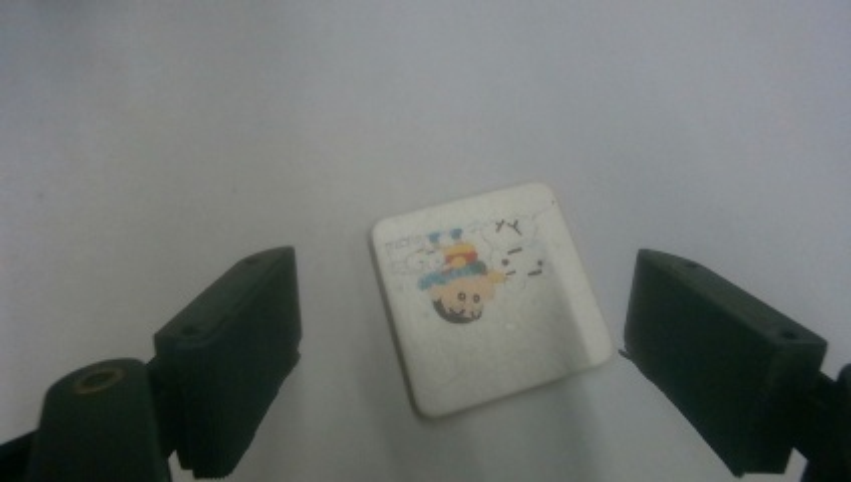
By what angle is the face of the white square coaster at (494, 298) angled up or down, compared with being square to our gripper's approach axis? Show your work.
Normal (right, down, forward): x=0.02, y=-0.29, z=-0.96
Fingers: x=-0.01, y=-0.31, z=0.95
Result: 35° up.

